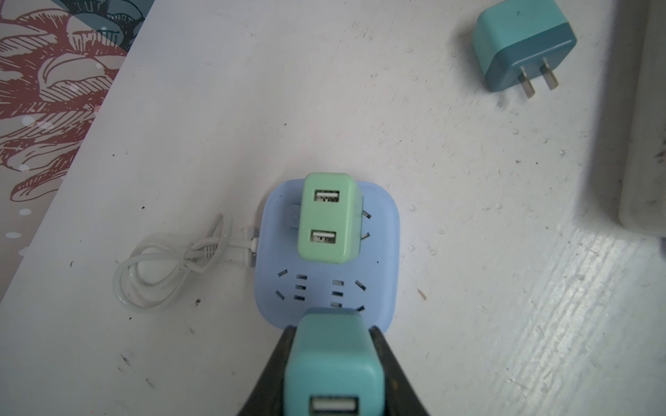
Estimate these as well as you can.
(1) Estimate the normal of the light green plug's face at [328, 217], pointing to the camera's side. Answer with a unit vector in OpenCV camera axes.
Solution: x=-0.21, y=-0.13, z=-0.97
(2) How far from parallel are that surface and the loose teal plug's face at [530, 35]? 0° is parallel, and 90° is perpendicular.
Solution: 4 degrees.
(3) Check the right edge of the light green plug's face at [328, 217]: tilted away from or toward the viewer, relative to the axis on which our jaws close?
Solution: Toward.
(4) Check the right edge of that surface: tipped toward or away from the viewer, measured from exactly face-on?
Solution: Toward.
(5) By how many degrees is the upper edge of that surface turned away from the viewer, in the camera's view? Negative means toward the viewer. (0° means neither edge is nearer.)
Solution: 6
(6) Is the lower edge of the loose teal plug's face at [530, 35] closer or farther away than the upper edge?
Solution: Closer.
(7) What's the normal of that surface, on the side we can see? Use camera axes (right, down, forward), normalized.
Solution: x=-0.27, y=-0.15, z=-0.95
